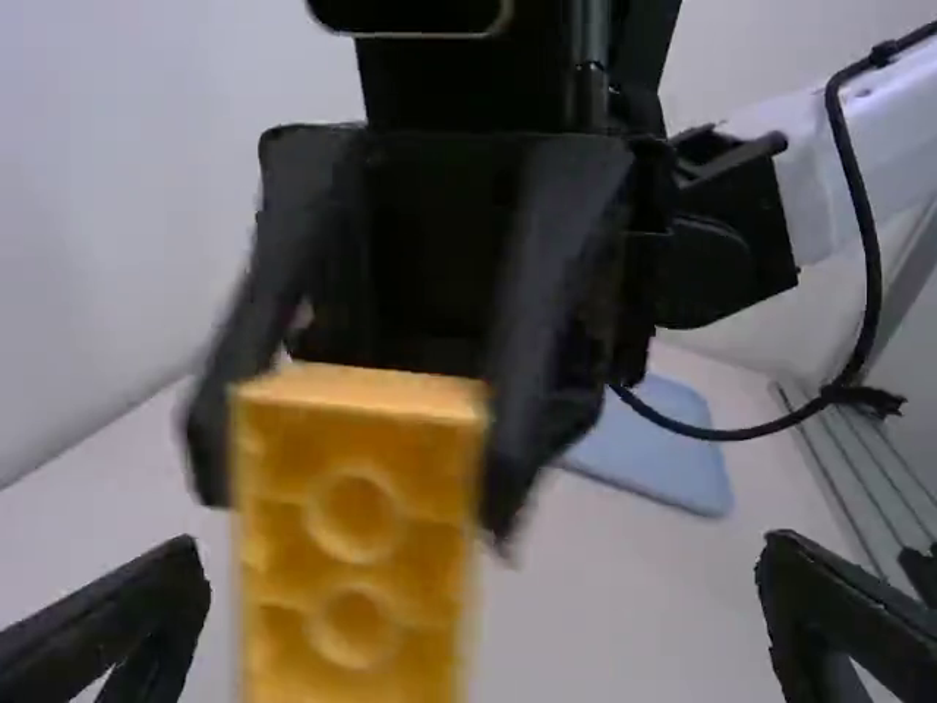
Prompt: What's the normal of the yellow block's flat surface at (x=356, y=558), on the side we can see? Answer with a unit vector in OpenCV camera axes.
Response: [-0.06, 0.10, -0.99]

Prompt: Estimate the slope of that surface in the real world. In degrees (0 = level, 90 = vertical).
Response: 69 degrees.

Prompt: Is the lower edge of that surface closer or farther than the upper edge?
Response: Farther.

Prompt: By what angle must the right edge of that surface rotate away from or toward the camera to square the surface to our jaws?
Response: Turn it away from the camera by 2 degrees.

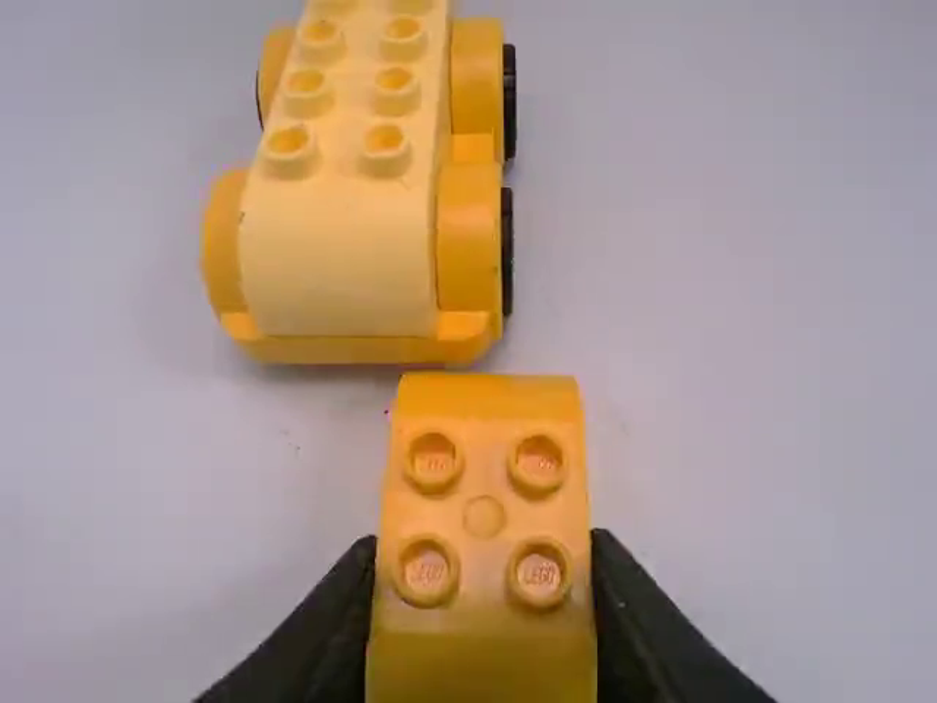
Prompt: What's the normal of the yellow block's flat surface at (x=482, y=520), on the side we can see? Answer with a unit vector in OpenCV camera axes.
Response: [-0.06, -0.45, -0.89]

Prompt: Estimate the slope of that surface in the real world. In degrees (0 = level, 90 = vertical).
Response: 3 degrees.

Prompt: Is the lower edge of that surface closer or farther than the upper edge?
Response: Closer.

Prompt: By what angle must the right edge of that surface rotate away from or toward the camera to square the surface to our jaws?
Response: Turn it away from the camera by 2 degrees.

